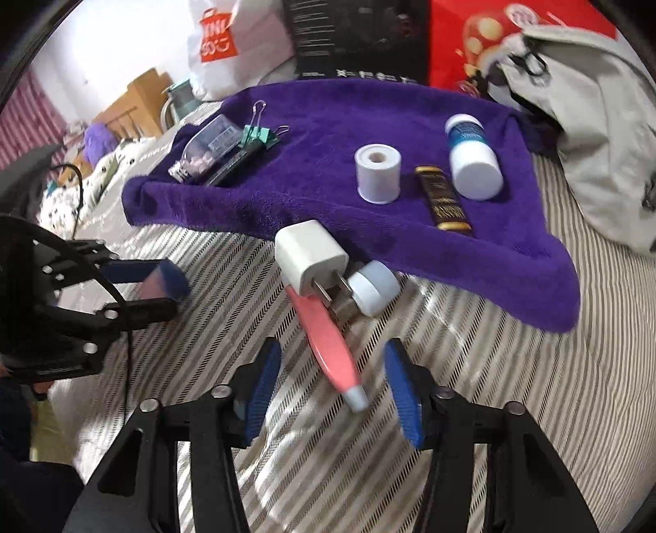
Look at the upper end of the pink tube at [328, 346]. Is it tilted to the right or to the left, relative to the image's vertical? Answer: Left.
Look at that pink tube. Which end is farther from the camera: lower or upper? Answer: Upper.
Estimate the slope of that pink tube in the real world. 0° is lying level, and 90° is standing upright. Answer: 4°.
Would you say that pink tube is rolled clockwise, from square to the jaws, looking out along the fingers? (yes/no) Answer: No.
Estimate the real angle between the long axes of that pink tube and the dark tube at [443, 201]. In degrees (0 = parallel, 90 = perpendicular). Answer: 23°.
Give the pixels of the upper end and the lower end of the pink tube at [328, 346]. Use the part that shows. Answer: [296, 282] and [362, 409]
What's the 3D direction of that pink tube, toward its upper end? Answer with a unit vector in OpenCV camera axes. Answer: [-0.44, -0.77, 0.46]
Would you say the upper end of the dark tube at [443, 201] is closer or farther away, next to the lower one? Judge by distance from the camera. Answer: Farther away.
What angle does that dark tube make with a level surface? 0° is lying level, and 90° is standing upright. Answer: 0°.
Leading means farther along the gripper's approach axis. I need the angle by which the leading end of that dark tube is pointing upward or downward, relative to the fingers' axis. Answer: Up by 46°.
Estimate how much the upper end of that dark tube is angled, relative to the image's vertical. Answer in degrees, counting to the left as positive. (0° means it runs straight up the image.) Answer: 25
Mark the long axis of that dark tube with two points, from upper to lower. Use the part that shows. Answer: [423, 163] and [460, 240]
